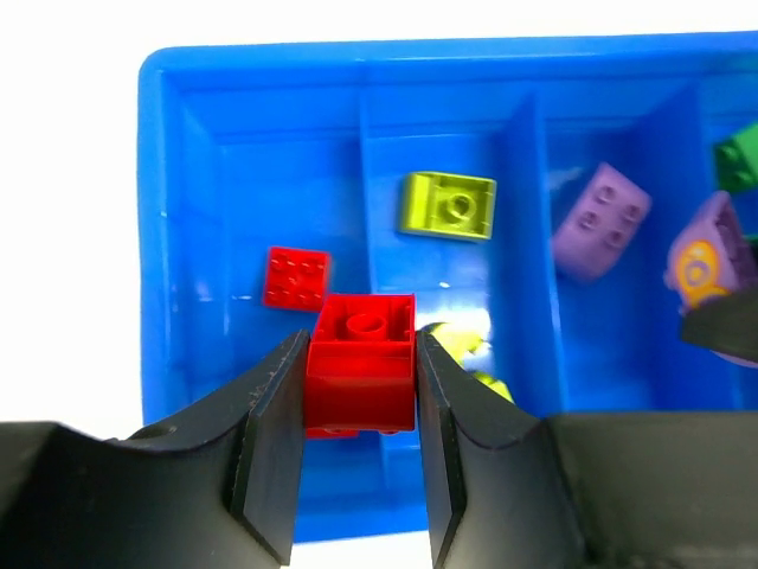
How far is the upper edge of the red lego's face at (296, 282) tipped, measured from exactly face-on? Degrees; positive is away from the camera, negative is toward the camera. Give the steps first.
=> Normal (right, down, forward): x=0.01, y=-0.01, z=-1.00
Result: 1
